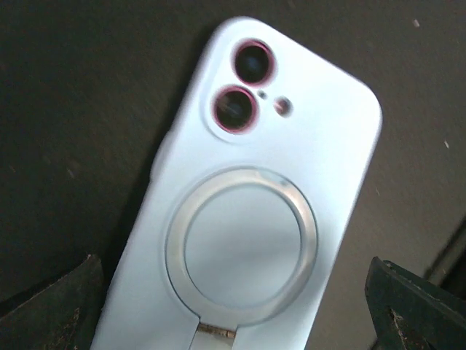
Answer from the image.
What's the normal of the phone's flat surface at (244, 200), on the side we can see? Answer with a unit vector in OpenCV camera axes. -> (0.24, 0.01, -0.97)
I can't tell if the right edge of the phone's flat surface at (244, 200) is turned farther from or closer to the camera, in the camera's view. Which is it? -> farther
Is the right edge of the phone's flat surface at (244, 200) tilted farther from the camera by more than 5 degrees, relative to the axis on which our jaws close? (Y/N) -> Y
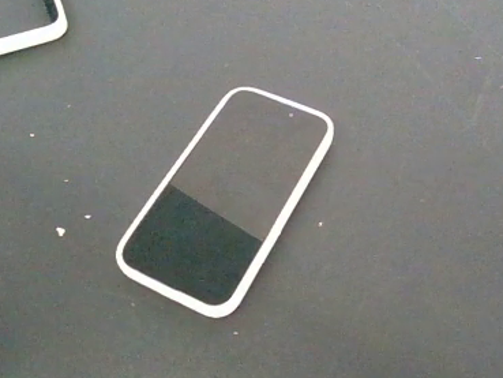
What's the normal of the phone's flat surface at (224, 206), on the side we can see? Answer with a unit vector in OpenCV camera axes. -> (-0.02, -0.57, -0.82)
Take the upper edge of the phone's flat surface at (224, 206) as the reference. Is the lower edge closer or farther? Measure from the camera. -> closer
